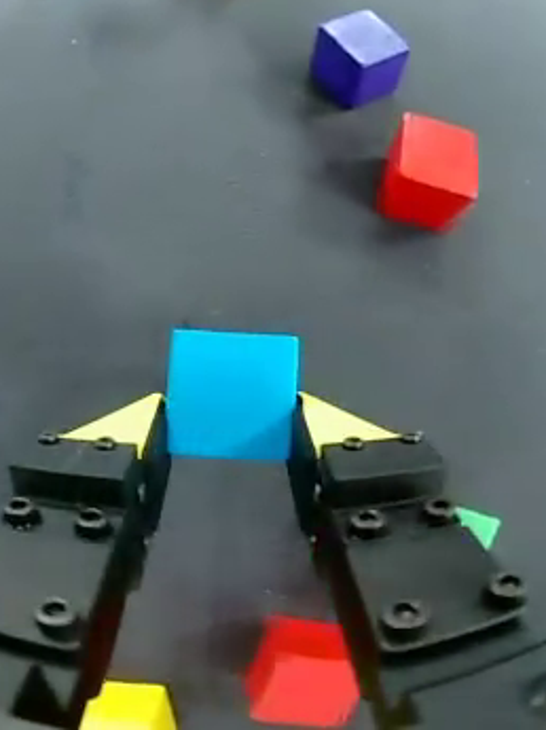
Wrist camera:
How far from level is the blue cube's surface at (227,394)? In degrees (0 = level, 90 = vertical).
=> 4°
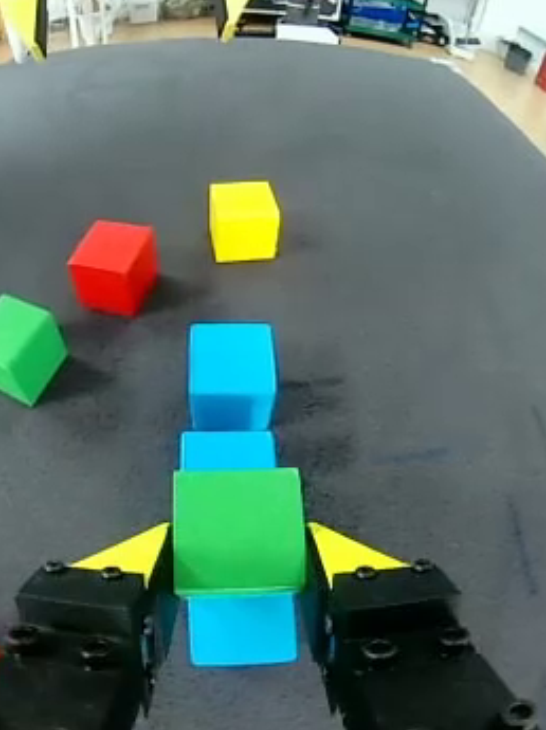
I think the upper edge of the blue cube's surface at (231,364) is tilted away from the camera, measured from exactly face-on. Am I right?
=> yes
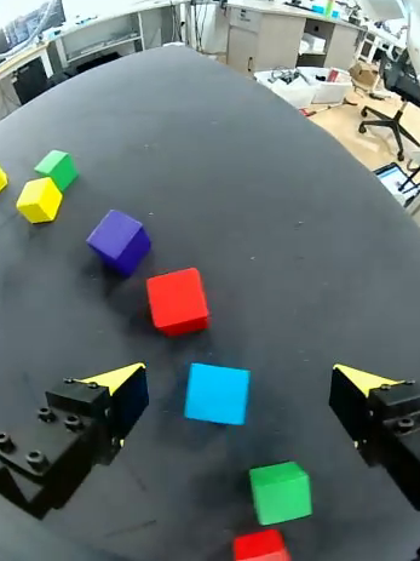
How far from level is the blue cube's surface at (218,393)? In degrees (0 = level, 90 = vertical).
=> 1°
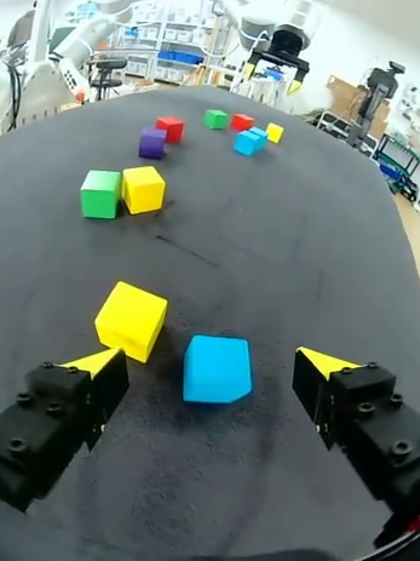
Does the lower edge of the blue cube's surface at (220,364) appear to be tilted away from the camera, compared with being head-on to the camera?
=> no
